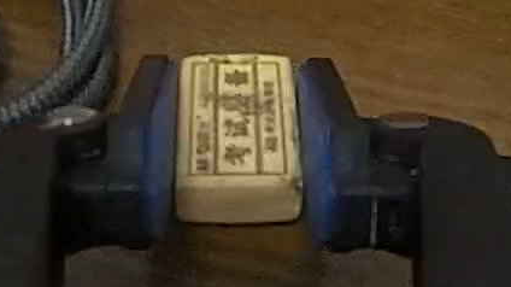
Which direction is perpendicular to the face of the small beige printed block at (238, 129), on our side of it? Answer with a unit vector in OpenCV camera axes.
[-0.02, -0.70, -0.71]
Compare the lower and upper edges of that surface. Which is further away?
upper
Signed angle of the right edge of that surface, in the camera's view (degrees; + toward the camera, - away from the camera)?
2
